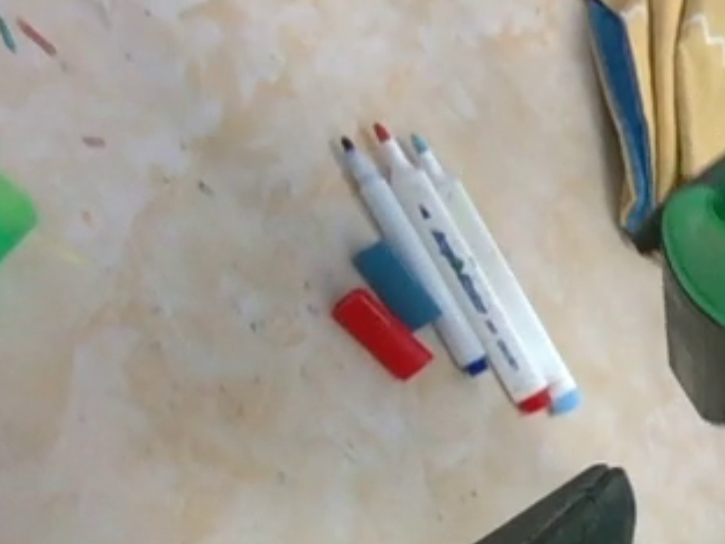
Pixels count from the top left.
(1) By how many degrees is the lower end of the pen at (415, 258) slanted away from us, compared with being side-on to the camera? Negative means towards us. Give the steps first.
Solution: Ends: lower (482, 371); upper (343, 137)
Axis, upper to lower (right, down, forward): [0.47, 0.88, -0.10]
Result: -5
